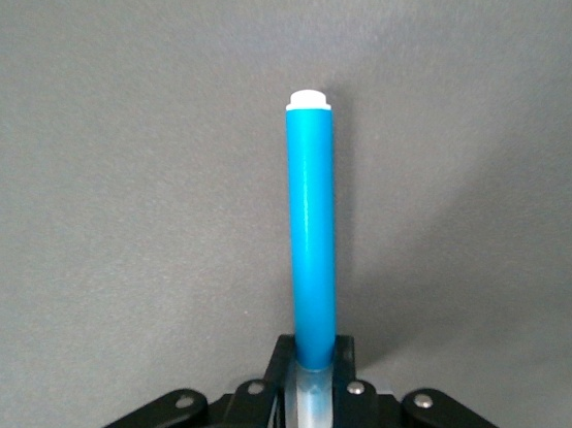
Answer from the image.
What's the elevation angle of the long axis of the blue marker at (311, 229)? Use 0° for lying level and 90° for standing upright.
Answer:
3 degrees
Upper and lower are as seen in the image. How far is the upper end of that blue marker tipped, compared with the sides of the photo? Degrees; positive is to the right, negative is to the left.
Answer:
-3
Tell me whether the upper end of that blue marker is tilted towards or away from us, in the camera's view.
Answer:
towards us
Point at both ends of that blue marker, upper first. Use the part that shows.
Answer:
(305, 90) and (318, 369)
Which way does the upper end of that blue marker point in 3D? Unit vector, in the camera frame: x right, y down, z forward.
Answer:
[-0.05, -0.98, -0.18]
